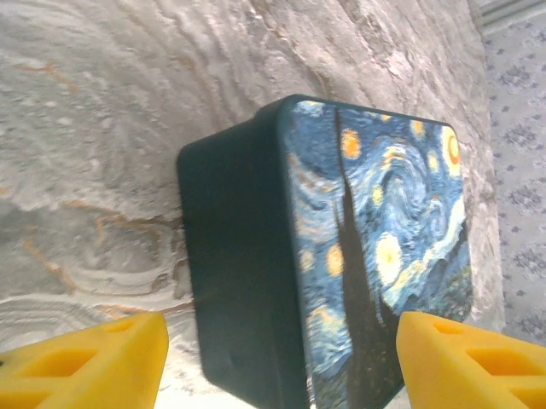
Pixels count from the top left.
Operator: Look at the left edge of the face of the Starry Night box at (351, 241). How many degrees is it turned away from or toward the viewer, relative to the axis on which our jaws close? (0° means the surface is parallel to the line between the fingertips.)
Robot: 45° toward the viewer
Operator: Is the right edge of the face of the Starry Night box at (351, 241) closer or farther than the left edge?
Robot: Farther
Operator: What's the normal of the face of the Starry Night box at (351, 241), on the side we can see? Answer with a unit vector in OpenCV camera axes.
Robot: x=0.69, y=-0.05, z=-0.72
